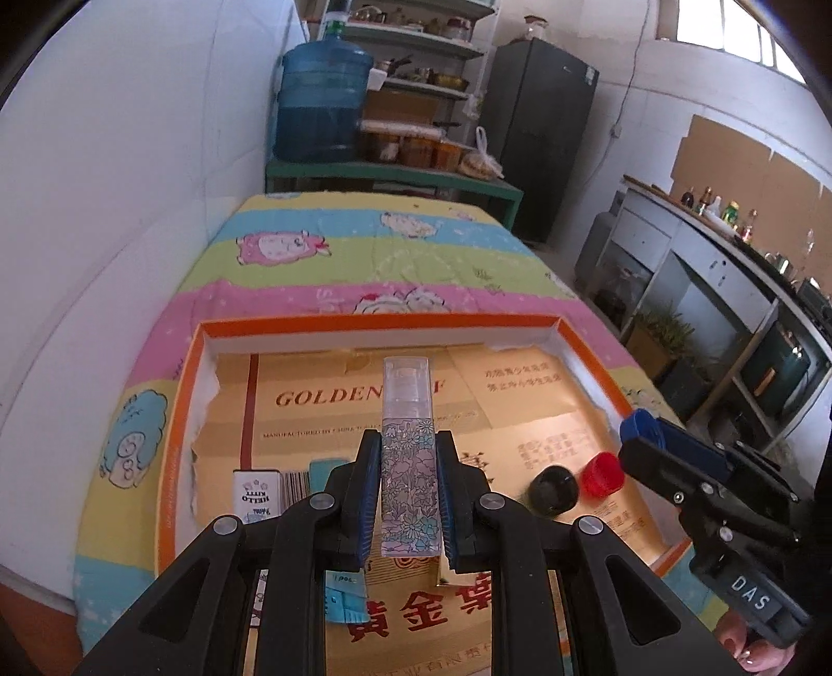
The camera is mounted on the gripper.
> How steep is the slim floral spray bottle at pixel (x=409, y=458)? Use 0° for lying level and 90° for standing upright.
13 deg
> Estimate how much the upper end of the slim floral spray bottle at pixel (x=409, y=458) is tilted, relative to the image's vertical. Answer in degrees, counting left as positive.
2
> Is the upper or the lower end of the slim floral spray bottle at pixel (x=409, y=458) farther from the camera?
upper
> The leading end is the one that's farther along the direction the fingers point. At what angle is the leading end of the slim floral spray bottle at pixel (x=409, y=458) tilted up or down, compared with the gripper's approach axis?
up by 40 deg
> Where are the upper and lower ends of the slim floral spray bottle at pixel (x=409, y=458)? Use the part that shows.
(x=405, y=356) and (x=412, y=558)
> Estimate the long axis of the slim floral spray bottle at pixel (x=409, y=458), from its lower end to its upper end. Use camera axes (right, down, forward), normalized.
[-0.04, -0.79, 0.62]
